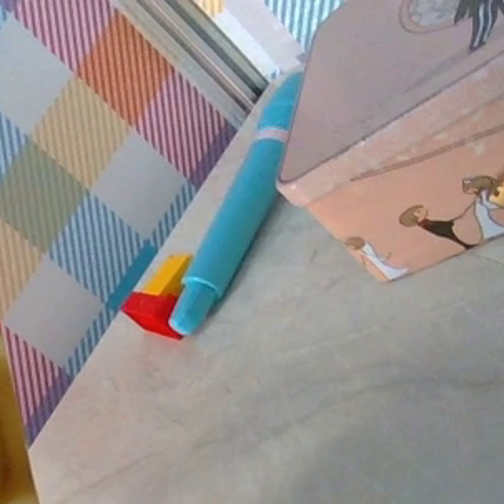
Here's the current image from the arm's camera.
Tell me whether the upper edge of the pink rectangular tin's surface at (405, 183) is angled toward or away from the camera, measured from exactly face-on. toward the camera
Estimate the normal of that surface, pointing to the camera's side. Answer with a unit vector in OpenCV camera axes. x=-0.13, y=0.67, z=-0.73
